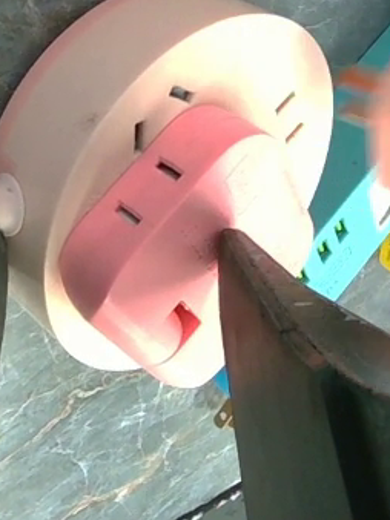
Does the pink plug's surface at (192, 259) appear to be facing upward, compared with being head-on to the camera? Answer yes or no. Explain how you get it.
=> Normal (right, down, forward): [0.65, 0.48, -0.58]
Result: No
